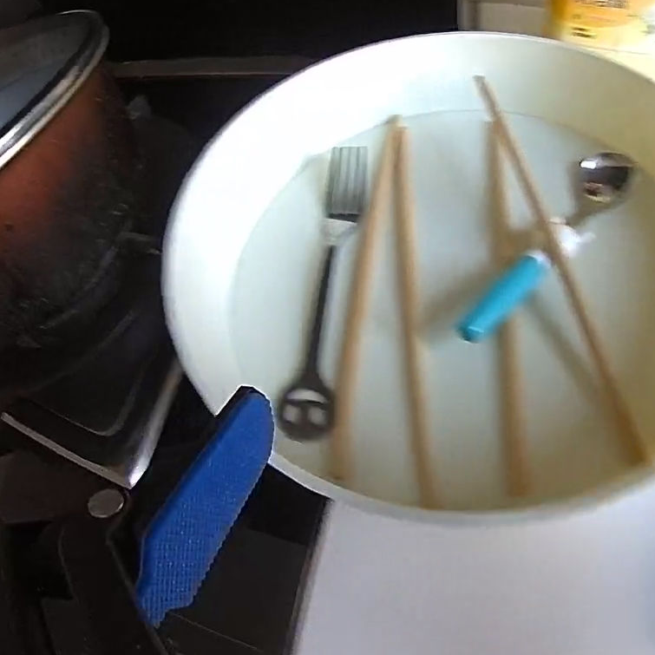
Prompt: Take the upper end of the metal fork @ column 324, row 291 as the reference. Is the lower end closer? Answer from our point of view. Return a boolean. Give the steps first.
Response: Ends: lower column 299, row 440; upper column 357, row 144
Axis, upper to lower (right, down, forward): [-0.16, 0.86, -0.49]
Result: true

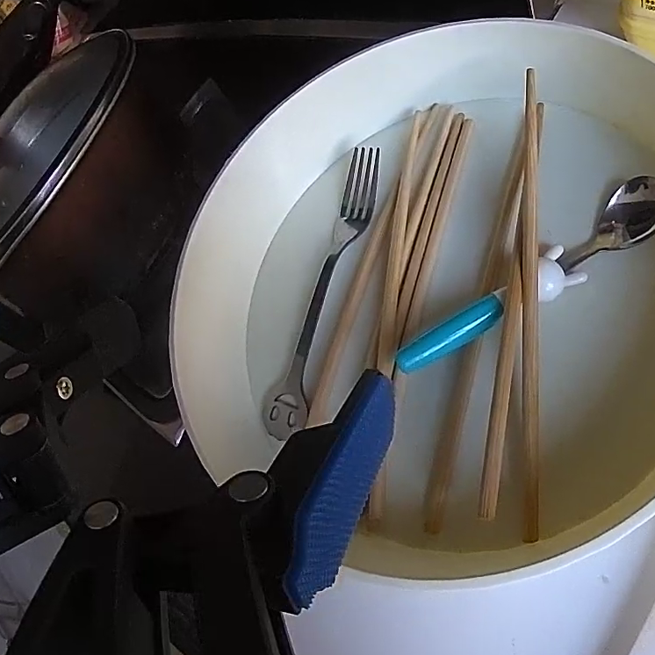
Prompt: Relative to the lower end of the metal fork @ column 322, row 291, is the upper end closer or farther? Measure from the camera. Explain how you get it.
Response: Ends: upper column 380, row 148; lower column 275, row 437
Axis, lower to upper (right, down, forward): [0.33, -0.92, 0.21]
Result: farther

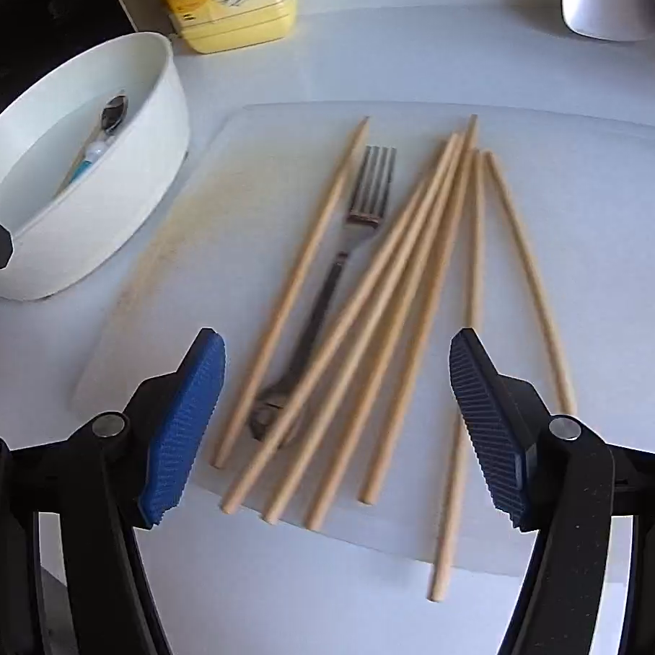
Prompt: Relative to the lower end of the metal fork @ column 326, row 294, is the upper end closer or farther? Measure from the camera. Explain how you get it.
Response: Ends: upper column 392, row 147; lower column 259, row 440
Axis, lower to upper (right, down, forward): [0.38, -0.87, 0.32]
Result: farther

